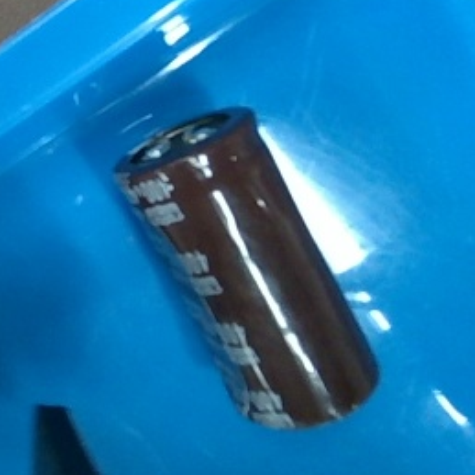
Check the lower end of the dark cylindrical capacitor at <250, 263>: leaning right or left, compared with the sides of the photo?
right
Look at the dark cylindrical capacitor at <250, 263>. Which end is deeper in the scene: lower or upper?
the lower end
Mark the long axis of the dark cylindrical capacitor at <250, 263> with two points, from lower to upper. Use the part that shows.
<326, 421> and <182, 122>
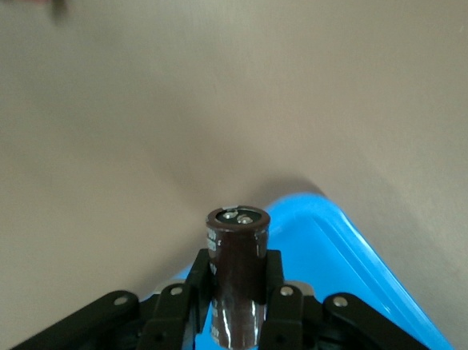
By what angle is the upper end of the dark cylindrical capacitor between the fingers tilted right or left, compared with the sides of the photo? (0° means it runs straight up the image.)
0°
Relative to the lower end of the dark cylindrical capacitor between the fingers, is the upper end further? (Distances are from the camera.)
no
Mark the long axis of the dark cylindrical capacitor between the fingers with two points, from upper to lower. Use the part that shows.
<238, 206> and <238, 349>
